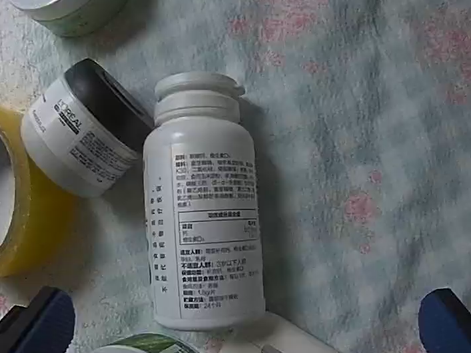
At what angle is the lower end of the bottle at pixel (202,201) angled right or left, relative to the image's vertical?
Right by 3°
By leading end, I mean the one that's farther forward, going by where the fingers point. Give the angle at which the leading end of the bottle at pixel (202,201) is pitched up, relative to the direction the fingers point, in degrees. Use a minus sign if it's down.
64
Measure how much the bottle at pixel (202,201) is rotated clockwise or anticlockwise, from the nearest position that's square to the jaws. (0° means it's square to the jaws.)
Anticlockwise by 4°
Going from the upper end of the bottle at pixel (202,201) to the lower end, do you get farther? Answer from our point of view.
No
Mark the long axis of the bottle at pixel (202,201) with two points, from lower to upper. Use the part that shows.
(210,329) and (197,71)
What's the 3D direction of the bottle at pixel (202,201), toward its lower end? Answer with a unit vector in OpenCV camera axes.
[0.06, 0.98, -0.20]
